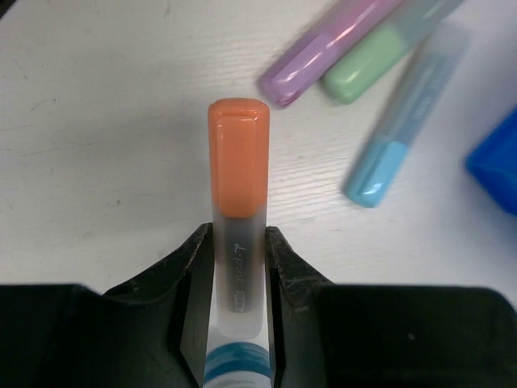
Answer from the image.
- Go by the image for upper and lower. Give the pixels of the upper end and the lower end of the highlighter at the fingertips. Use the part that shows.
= <236, 98> and <240, 339>
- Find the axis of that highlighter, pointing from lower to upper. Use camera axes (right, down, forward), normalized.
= x=0.01, y=-0.90, z=-0.43
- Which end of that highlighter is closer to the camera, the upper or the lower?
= Upper.
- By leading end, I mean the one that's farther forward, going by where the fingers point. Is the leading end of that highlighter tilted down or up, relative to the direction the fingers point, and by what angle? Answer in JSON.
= {"direction": "up", "degrees": 65}
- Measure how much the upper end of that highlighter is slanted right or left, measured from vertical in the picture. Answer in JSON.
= {"direction": "left", "degrees": 1}
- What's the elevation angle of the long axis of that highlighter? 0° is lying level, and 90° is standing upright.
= 10 degrees.
